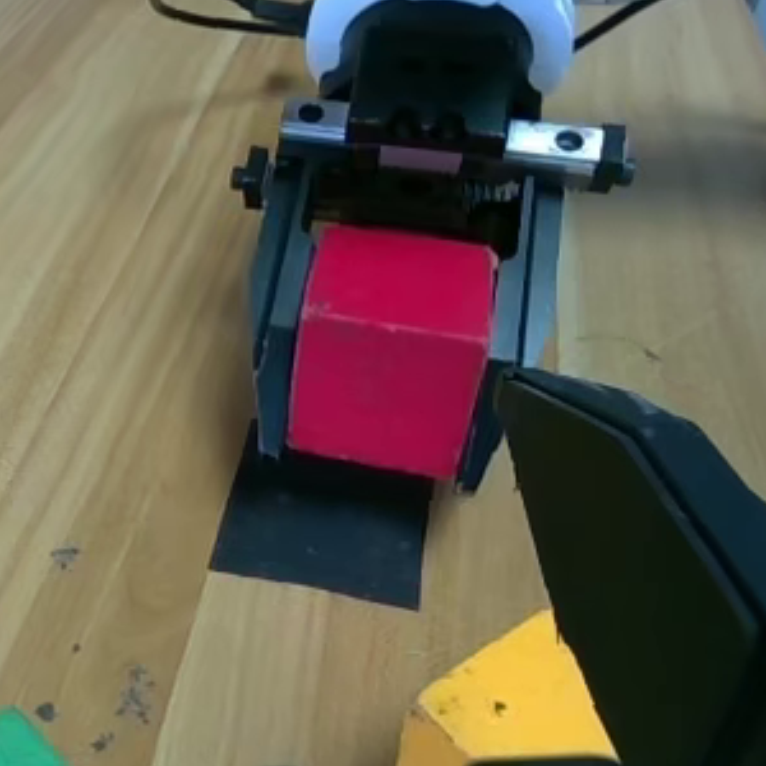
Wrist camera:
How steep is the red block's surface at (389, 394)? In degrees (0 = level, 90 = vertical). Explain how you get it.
Normal (right, down, forward): x=-0.11, y=0.54, z=-0.83
Up: x=0.12, y=-0.75, z=-0.65
Result: 83°
